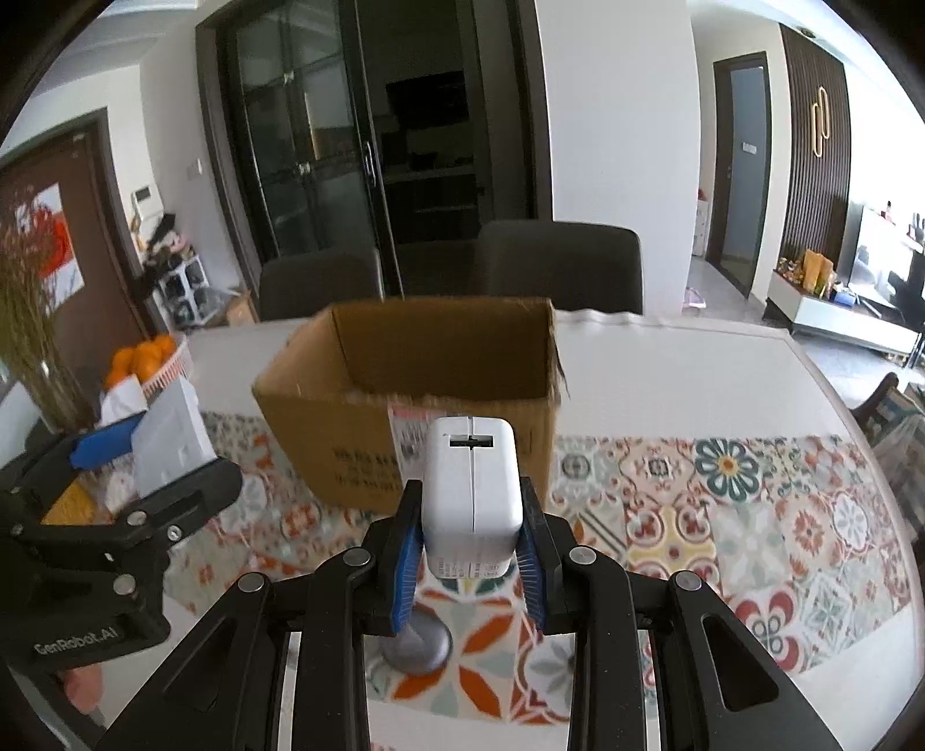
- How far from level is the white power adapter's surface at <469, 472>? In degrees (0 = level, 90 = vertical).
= 12°.
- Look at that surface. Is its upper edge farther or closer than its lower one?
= Farther.
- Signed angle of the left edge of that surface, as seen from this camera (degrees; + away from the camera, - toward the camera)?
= -1
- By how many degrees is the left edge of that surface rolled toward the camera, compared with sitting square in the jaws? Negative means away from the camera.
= 0
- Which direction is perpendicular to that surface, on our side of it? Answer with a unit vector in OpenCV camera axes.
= x=0.00, y=-0.68, z=-0.73
